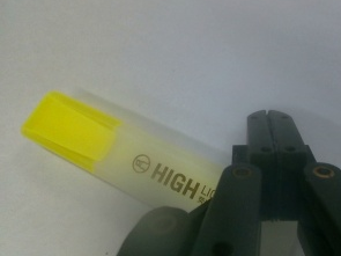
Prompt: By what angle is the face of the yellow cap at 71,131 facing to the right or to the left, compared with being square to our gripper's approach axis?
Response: 7 degrees to the left

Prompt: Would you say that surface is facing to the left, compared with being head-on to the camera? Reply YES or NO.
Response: YES

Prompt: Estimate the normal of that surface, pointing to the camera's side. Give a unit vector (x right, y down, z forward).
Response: (-0.36, -0.21, -0.91)

